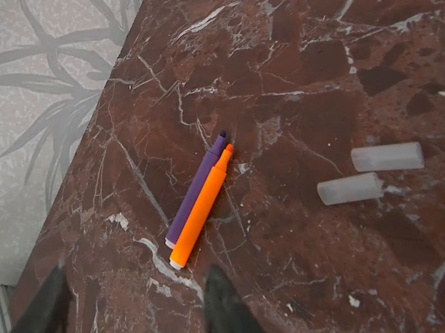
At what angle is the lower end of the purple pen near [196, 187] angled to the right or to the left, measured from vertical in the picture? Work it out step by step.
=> Ends: lower [167, 245]; upper [224, 131]
Result: 27° to the left
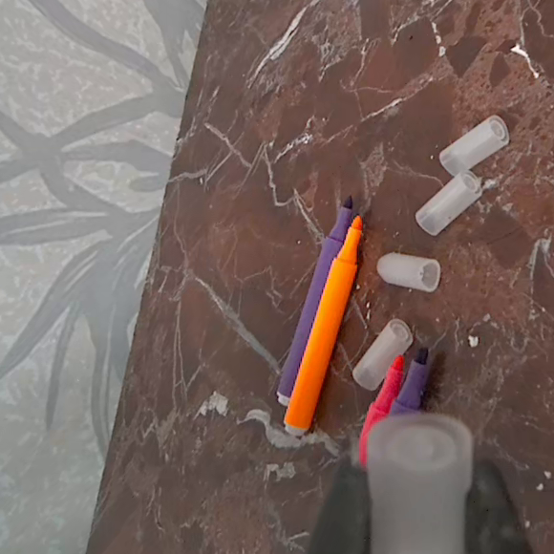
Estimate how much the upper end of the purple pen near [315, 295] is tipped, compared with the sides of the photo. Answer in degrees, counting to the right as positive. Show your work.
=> Ends: upper [349, 197]; lower [278, 402]
Result: 19
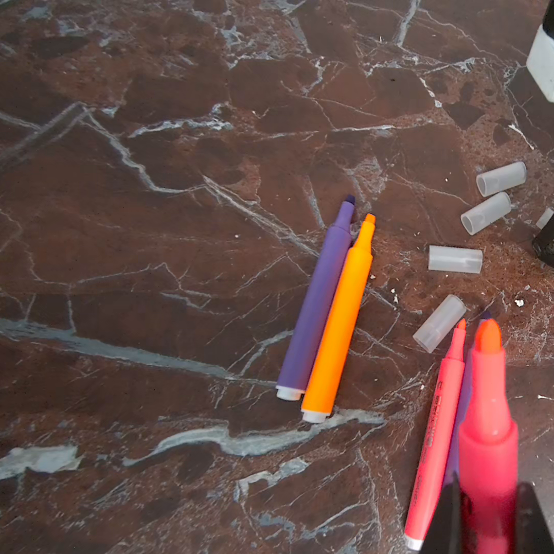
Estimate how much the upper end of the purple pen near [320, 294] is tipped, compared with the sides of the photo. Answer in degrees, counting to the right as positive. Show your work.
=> Ends: upper [351, 195]; lower [286, 400]
Result: 18
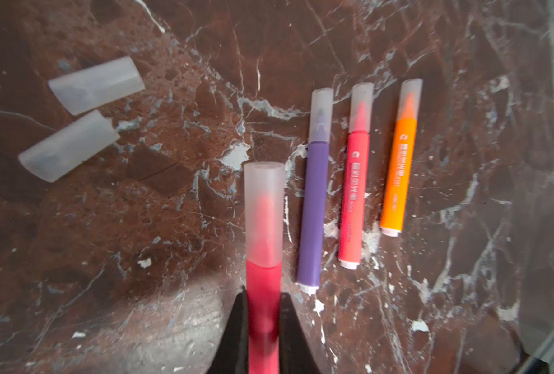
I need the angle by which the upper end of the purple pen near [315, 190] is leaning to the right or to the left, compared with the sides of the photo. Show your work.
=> Ends: upper [322, 88]; lower [307, 293]
Result: 4° to the right
